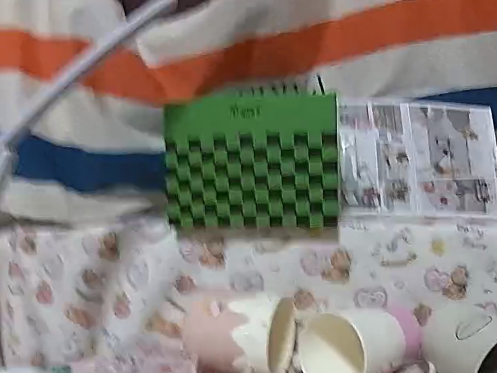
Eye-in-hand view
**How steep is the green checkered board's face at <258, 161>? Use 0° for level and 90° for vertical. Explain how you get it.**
Normal (right, down, forward): [-0.18, 0.08, -0.98]
Up: [-0.02, -1.00, 0.00]
Result: 86 deg.

